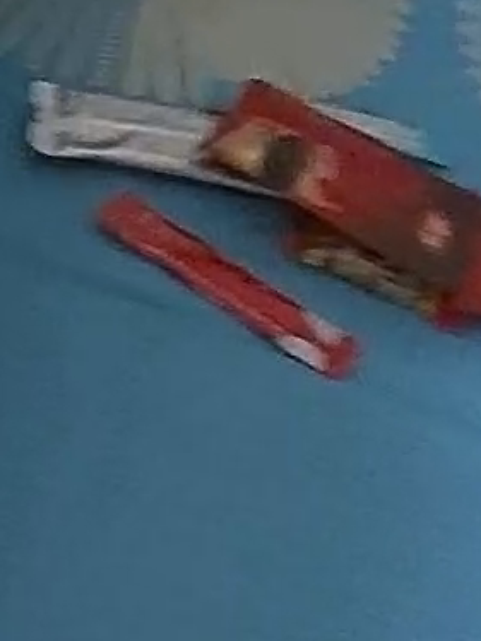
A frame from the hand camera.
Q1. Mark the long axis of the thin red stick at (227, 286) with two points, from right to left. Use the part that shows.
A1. (352, 369) and (101, 204)

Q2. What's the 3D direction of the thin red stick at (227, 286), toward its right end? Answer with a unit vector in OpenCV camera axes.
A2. x=0.83, y=0.55, z=-0.11

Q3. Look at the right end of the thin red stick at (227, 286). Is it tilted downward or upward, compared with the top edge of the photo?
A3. Downward

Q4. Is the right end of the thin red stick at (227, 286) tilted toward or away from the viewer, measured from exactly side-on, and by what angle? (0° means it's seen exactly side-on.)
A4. Toward the viewer by 8°

